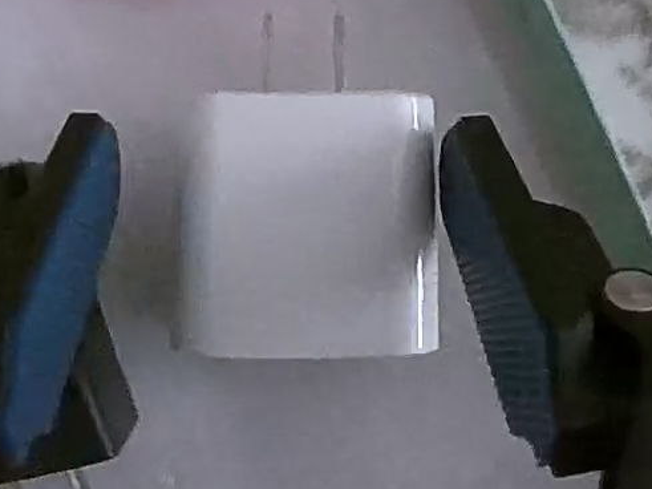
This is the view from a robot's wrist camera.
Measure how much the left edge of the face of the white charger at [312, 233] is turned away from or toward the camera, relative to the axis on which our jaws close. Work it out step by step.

Normal (right, down, forward): (0.06, 0.05, -1.00)
Line between the fingertips: (1.00, -0.01, 0.07)
Result: away by 1 deg

